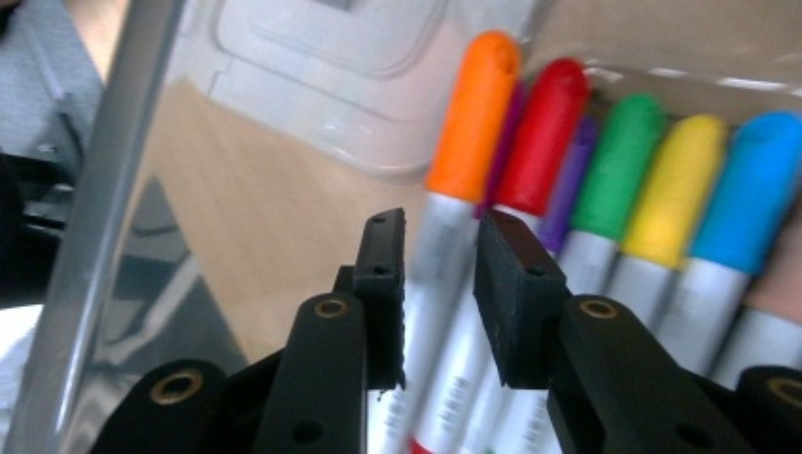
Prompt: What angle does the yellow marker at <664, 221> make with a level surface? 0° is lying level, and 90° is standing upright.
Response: 3°

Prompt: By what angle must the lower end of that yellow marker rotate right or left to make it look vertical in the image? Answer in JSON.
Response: {"turn": "right", "degrees": 21}

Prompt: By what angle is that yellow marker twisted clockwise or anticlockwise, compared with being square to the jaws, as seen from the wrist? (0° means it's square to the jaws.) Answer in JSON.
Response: {"direction": "clockwise", "degrees": 20}

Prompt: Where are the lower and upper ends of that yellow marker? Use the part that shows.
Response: <626, 317> and <705, 115>

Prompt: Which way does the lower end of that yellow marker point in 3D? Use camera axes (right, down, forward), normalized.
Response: (-0.34, 0.94, 0.05)

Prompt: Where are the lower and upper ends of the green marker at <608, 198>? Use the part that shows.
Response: <573, 291> and <647, 95>

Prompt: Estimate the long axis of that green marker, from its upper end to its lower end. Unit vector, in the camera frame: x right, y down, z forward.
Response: (-0.34, 0.94, 0.04)

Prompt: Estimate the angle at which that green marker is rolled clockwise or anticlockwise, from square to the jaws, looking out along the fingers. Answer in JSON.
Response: {"direction": "clockwise", "degrees": 20}

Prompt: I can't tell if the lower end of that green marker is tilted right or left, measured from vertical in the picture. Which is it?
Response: Left

